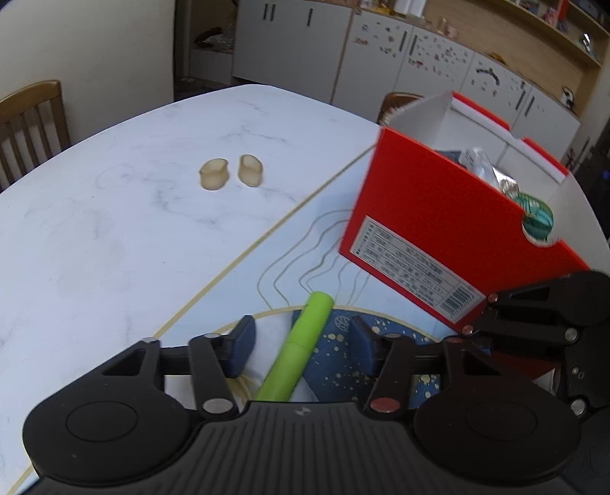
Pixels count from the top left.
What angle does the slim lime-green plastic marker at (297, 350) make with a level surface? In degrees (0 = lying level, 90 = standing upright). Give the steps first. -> Ends: upper (325, 293); lower (268, 406)
Axis, lower to upper (right, down, forward): x=0.39, y=-0.64, z=0.66
Up: x=0.18, y=-0.65, z=-0.74
Result: 0°
